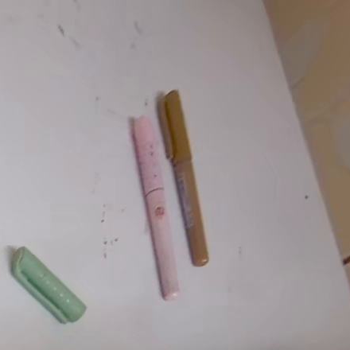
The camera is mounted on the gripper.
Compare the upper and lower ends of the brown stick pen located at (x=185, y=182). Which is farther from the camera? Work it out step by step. Ends: lower (x=202, y=265); upper (x=167, y=93)
Axis, upper to lower (right, down, forward): (0.28, 0.86, -0.43)
Result: The upper end.
